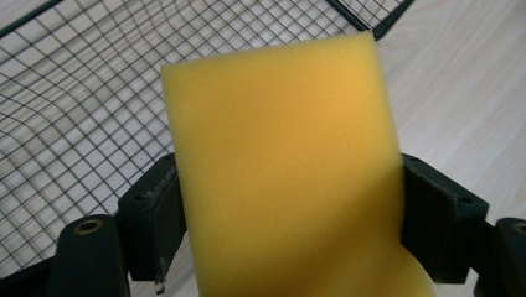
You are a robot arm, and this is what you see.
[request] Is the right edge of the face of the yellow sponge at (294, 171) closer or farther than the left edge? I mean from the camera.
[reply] farther
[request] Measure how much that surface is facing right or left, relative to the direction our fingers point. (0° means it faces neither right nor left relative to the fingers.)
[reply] right by 5°
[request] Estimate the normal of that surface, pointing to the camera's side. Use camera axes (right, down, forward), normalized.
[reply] (0.08, -0.06, -0.99)
